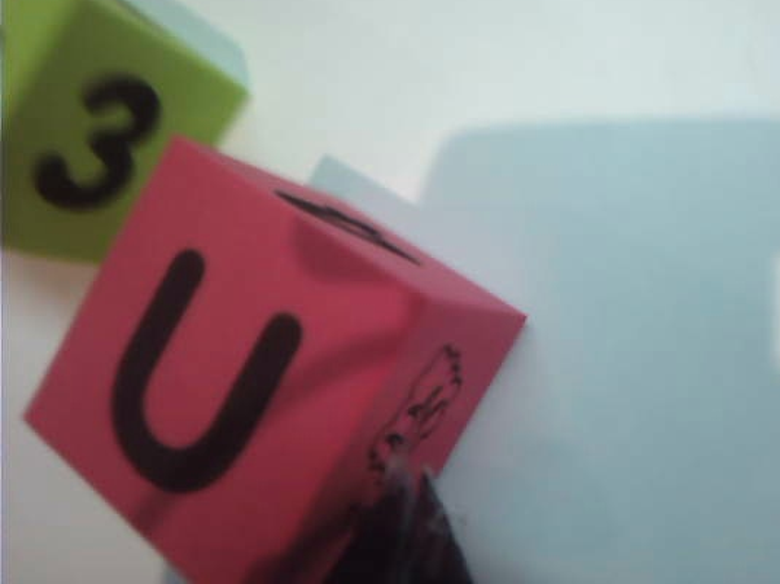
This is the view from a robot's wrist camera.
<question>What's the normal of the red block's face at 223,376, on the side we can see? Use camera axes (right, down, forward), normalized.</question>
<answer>x=-0.42, y=-0.06, z=-0.90</answer>
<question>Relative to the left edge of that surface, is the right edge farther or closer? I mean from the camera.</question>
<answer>Closer.</answer>
